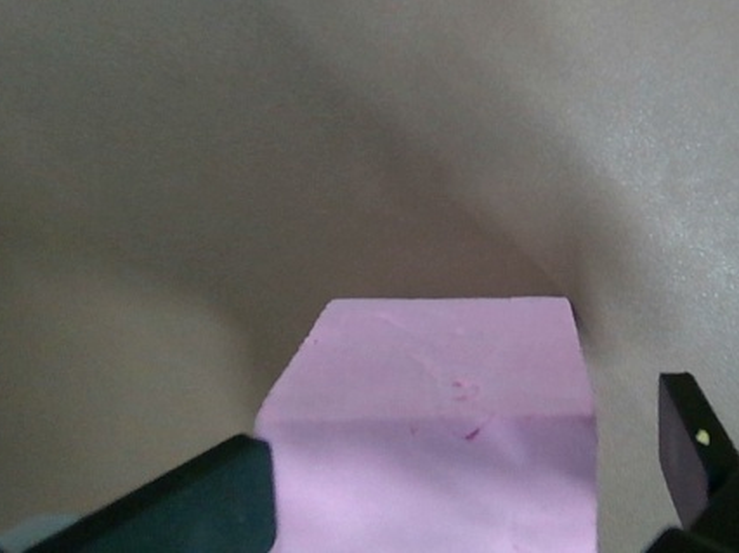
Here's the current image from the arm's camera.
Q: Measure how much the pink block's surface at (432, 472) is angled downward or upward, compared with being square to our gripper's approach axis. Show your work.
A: Normal (right, down, forward): [-0.19, 0.28, -0.94]
Fingers: [0.18, -0.31, 0.93]
Result: 2° upward
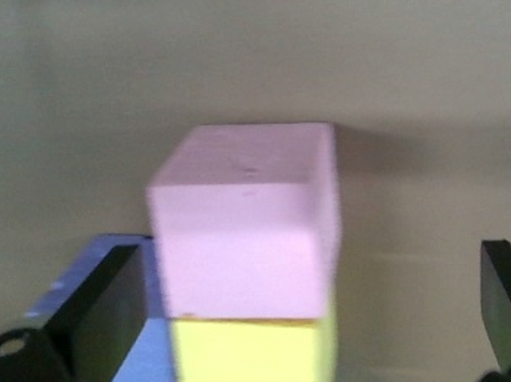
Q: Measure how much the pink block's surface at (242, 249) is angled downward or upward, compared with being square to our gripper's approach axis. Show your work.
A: Normal (right, down, forward): [-0.21, 0.44, -0.88]
Fingers: [0.15, -0.36, 0.92]
Result: 5° downward
